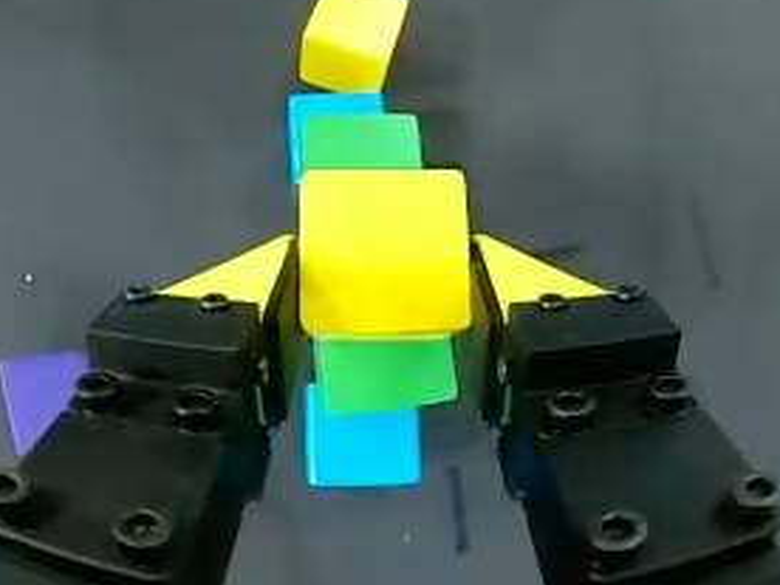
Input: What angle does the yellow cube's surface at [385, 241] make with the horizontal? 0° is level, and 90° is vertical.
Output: 10°
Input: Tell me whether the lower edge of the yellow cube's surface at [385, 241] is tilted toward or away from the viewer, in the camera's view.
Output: toward the viewer
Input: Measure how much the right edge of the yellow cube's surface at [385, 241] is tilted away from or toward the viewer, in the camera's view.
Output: 0°
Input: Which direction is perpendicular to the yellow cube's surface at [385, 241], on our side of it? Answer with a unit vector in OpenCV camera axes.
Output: (0.00, -0.23, -0.97)
